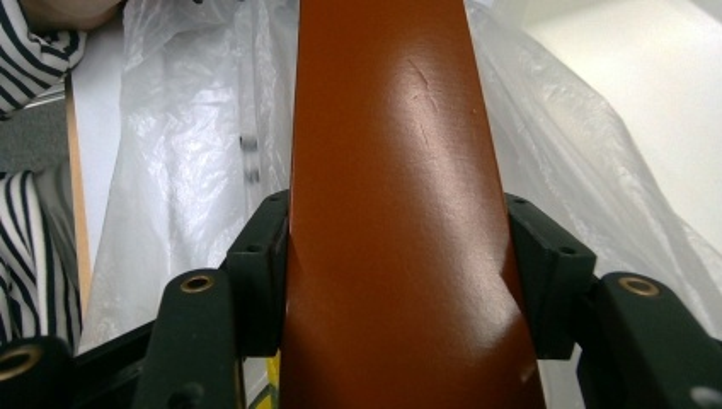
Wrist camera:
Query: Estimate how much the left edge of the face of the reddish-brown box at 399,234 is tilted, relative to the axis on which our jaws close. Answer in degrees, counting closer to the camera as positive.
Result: 0
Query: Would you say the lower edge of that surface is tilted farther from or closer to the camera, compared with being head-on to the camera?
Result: closer to the camera
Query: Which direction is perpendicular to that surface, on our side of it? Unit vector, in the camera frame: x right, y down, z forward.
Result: [0.00, -0.41, -0.91]
